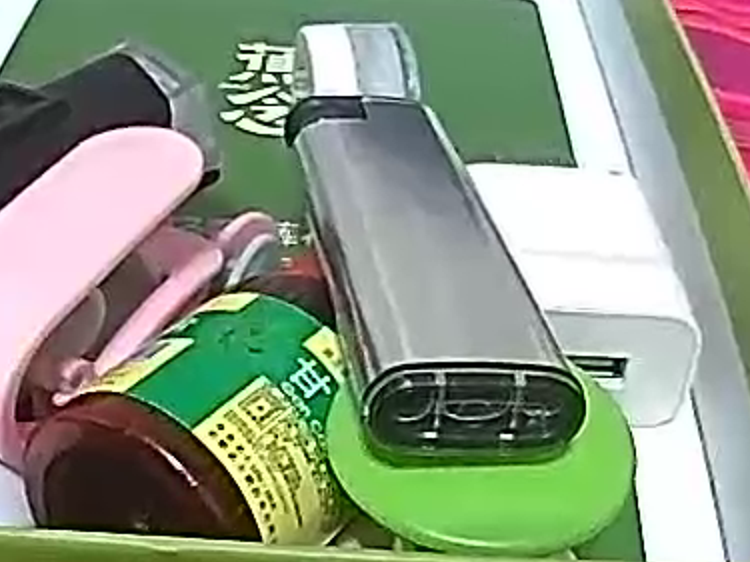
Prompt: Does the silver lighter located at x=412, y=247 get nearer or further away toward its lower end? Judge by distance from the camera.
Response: Nearer

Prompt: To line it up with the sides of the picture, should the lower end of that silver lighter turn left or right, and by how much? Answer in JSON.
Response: {"turn": "left", "degrees": 20}

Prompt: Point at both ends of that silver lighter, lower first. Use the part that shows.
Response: x=492, y=476 and x=324, y=22

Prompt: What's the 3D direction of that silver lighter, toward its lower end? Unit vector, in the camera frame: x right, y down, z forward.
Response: x=0.13, y=0.46, z=-0.88

